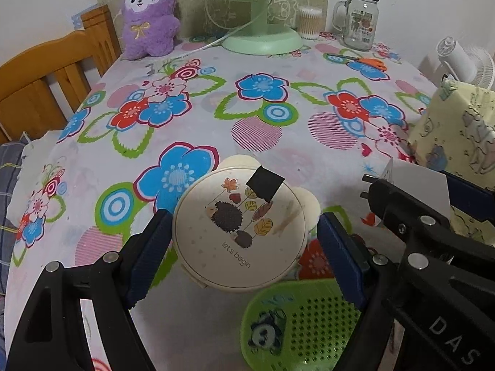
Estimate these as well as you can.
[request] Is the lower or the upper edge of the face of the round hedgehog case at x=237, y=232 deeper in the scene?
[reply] Upper.
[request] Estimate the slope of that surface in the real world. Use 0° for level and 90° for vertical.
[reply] 5°.
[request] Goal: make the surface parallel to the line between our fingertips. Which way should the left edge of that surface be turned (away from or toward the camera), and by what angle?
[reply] Turn it 3° toward the camera.
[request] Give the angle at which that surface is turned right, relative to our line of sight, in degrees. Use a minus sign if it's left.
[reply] -3
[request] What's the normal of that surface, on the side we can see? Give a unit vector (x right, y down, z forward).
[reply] x=-0.02, y=-0.50, z=-0.87
